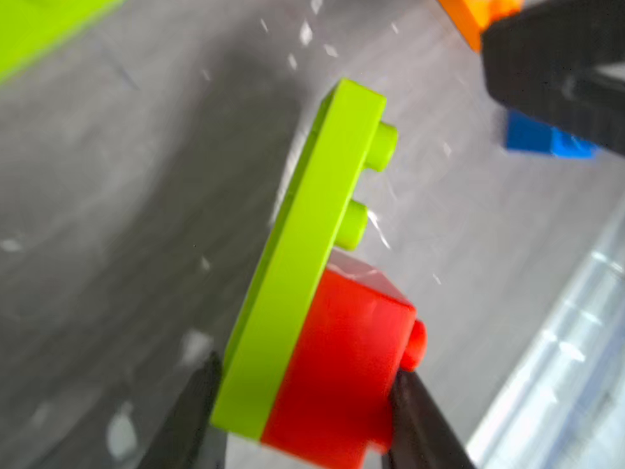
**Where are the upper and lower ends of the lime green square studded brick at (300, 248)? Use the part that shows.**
(368, 89) and (224, 430)

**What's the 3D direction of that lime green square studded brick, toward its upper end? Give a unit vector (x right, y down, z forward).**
x=0.42, y=-0.91, z=0.07

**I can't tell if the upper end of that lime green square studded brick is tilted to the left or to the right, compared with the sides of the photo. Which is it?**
right

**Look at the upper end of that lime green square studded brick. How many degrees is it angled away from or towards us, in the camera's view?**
2° away

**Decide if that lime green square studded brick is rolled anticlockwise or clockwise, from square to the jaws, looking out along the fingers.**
clockwise

